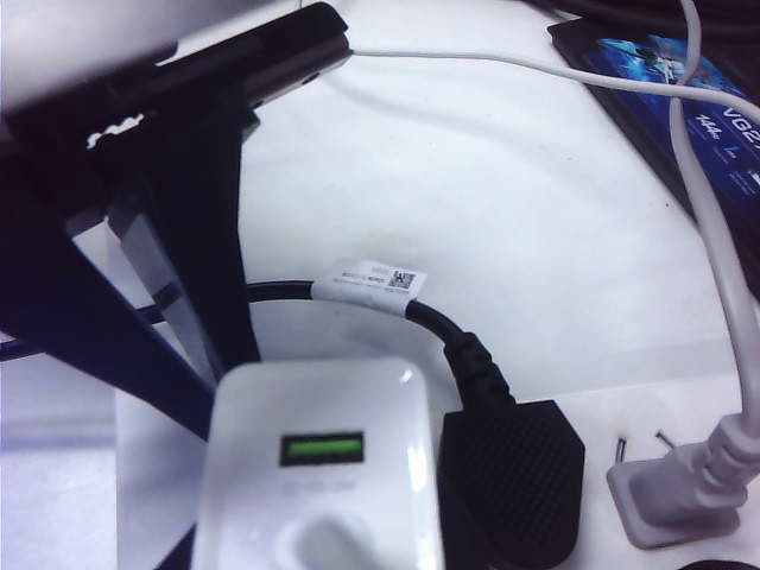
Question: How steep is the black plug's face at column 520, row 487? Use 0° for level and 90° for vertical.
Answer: 2 degrees

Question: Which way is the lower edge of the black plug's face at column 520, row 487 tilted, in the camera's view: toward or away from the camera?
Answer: toward the camera

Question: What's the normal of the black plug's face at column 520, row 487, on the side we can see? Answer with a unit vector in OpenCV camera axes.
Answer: [-0.02, -0.56, -0.83]

